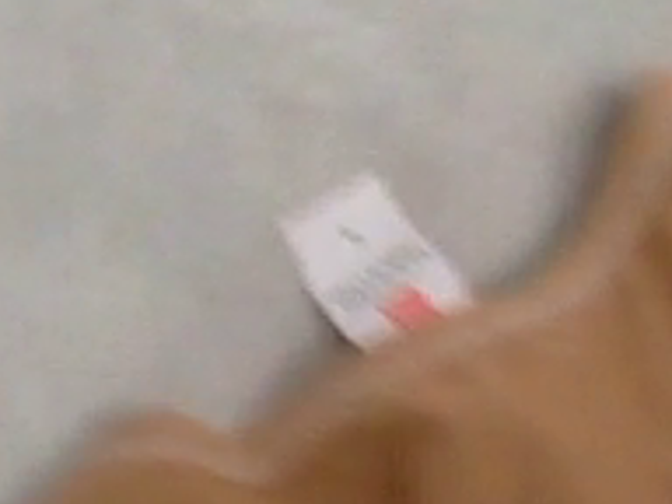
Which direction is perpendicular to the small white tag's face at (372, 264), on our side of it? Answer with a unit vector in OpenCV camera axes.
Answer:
(0.51, -0.09, -0.85)
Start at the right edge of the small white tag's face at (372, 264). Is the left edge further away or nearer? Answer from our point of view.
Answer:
nearer
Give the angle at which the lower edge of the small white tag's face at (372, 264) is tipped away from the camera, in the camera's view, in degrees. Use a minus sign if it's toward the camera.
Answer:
-6
